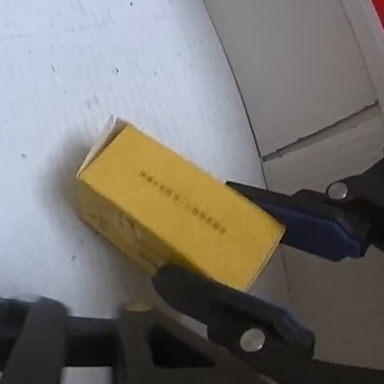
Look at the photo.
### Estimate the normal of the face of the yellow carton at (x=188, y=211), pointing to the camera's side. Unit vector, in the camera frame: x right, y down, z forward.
(0.11, -0.46, -0.88)

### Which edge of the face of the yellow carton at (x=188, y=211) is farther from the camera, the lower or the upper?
The upper edge

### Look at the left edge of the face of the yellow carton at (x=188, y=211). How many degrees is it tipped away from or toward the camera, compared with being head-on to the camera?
7° toward the camera

